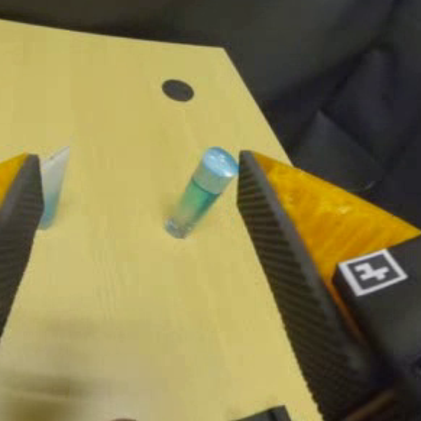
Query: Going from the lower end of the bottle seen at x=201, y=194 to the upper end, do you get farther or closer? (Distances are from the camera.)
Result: Closer
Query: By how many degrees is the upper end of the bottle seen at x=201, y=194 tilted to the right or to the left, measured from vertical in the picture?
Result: 33° right
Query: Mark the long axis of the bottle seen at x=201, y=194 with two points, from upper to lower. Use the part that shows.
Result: x=228, y=151 and x=172, y=236
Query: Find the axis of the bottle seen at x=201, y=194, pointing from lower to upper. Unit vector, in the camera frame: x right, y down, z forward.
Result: (0.32, -0.55, -0.77)
